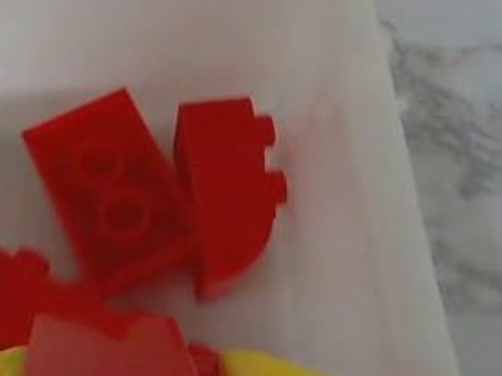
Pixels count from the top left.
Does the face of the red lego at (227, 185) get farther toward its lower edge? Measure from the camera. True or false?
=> false
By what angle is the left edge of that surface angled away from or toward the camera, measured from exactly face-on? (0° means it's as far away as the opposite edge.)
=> toward by 7 degrees
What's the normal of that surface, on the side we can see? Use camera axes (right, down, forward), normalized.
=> [0.14, -0.35, -0.93]
